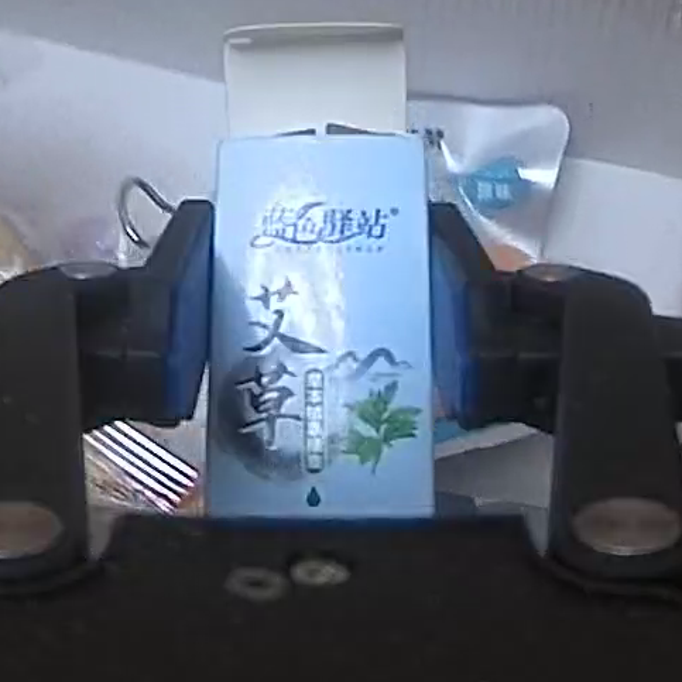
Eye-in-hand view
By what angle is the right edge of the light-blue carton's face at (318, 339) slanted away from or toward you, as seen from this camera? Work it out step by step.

Normal (right, down, forward): [0.02, -0.21, -0.98]
Result: 0°

